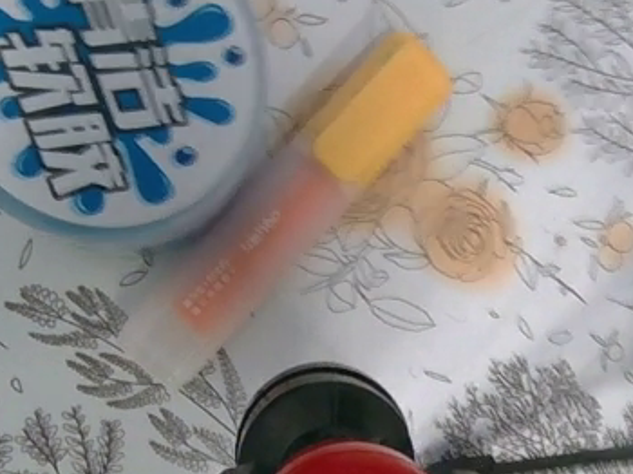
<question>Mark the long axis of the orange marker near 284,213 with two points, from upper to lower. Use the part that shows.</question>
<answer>431,53 and 142,367</answer>
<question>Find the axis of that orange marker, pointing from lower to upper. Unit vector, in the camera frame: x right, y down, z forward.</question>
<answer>[0.67, -0.72, 0.14]</answer>
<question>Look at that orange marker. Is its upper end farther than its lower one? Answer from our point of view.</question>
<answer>Yes</answer>
